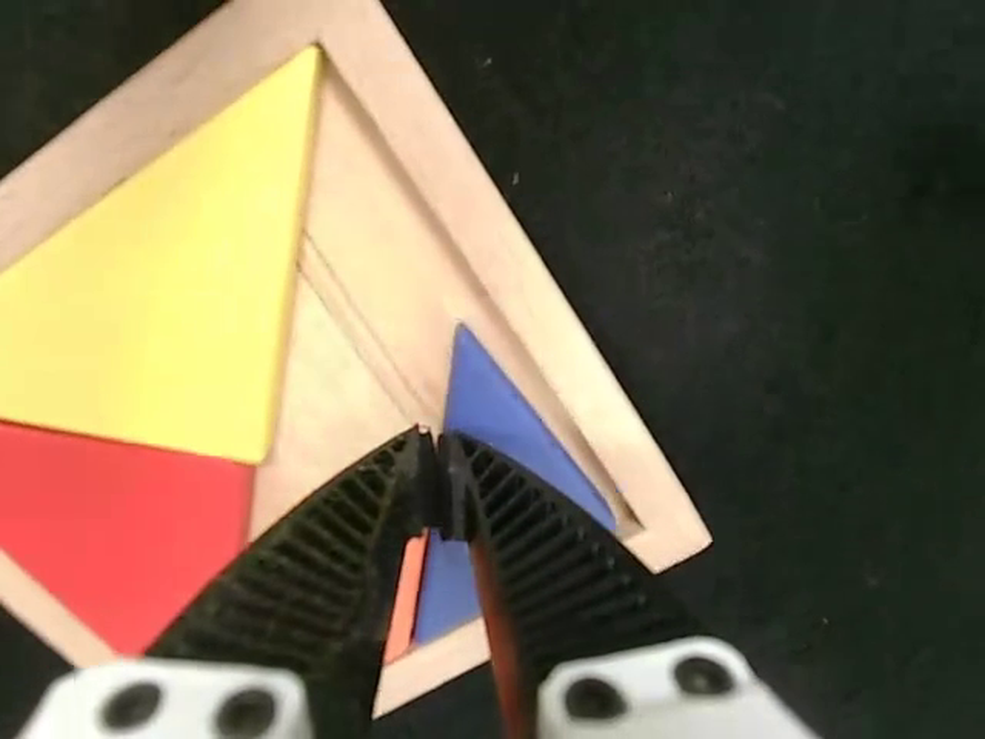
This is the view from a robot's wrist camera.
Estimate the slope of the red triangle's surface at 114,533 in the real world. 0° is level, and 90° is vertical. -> 2°.
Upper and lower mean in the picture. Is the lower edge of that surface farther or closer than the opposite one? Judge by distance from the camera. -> Farther.
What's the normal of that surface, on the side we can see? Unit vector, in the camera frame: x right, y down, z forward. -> x=0.04, y=0.39, z=-0.92
